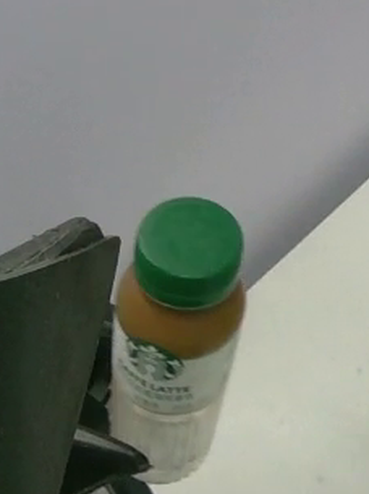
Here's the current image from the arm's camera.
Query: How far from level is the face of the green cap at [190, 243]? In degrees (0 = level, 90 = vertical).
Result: 40 deg
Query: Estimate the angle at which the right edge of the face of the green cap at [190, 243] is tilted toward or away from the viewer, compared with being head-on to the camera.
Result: away from the viewer by 6 deg
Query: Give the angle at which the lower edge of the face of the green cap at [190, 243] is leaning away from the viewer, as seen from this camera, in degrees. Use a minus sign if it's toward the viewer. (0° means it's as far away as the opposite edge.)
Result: -31
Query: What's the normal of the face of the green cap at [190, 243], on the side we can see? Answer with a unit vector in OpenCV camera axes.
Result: (0.09, -0.51, -0.85)
